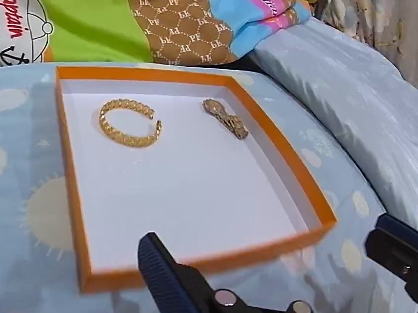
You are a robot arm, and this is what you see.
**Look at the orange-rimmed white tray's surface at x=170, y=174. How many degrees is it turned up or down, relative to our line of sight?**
44 degrees up

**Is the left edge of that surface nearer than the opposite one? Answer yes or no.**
yes

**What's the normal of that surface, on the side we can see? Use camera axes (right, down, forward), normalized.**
(0.38, -0.70, -0.60)

